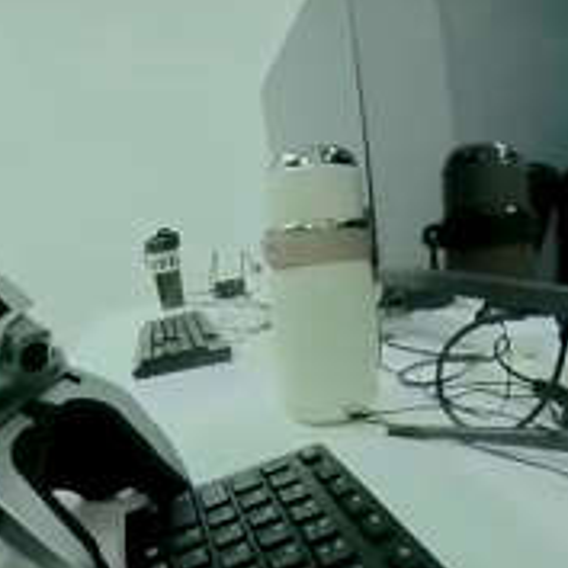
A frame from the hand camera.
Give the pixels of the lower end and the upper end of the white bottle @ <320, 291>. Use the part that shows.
<332, 422> and <308, 150>
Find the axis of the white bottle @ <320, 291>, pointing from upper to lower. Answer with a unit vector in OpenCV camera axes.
(0.11, 0.99, 0.07)
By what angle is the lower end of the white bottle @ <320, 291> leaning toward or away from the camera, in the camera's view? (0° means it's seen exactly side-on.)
6 deg away from the camera
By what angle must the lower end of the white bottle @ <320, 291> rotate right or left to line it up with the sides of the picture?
turn it 5 deg left
